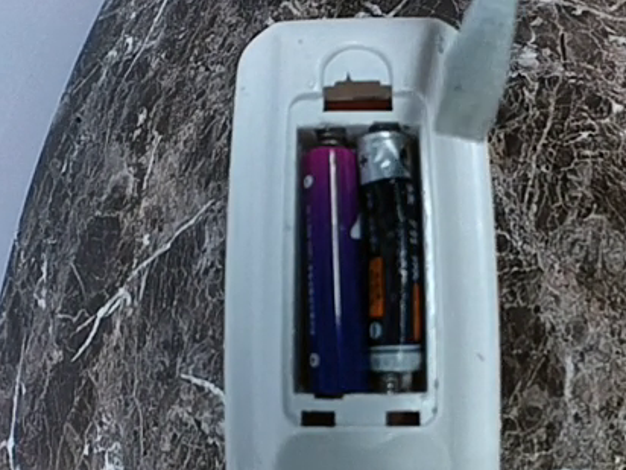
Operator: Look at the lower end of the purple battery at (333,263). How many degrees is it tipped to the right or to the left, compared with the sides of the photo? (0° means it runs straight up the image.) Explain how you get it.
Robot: Ends: lower (337,396); upper (329,131)
Result: 2 degrees to the right.
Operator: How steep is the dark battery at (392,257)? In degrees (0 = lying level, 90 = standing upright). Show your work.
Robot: Ends: upper (383,123); lower (399,391)
Axis, lower to upper (right, down, forward): x=-0.03, y=-0.98, z=0.21
Up: x=-0.53, y=-0.28, z=-0.80
Result: 7 degrees.
